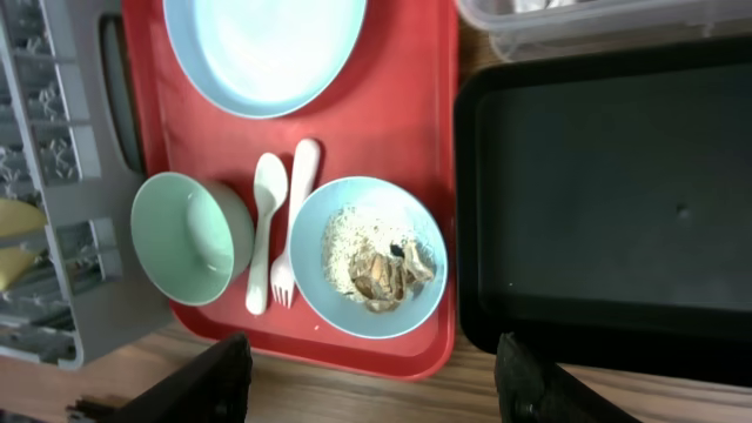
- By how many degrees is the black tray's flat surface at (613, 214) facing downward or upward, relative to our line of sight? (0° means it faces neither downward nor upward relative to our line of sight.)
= down by 13°
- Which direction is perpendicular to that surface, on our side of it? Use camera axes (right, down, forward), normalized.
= [-0.35, 0.21, -0.91]
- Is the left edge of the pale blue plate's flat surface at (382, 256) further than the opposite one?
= yes
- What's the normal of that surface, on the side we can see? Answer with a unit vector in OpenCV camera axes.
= [-0.23, 0.03, -0.97]
